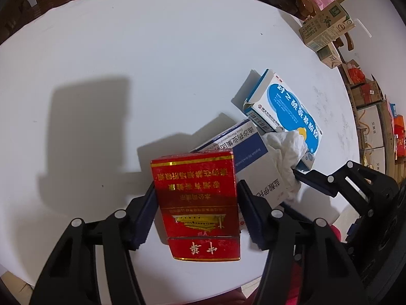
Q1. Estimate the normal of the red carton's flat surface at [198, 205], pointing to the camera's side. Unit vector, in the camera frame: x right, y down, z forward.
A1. x=-0.16, y=0.10, z=-0.98

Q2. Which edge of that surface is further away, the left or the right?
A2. Left

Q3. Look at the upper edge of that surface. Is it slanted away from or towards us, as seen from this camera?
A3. Towards

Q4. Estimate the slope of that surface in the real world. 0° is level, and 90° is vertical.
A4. 27°

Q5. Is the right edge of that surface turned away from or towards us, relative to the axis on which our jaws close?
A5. Towards

